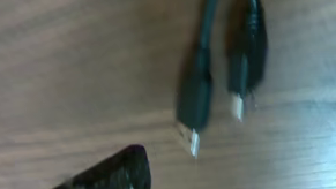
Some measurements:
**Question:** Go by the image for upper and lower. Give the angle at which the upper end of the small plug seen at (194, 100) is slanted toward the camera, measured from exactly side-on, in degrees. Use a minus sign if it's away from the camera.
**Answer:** 38

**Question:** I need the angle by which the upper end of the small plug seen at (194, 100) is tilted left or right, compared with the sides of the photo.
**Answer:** Right by 7°.

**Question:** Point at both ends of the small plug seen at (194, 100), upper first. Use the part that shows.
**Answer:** (200, 47) and (187, 155)

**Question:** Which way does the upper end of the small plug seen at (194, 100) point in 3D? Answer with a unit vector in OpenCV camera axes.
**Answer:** [0.05, -0.80, -0.60]

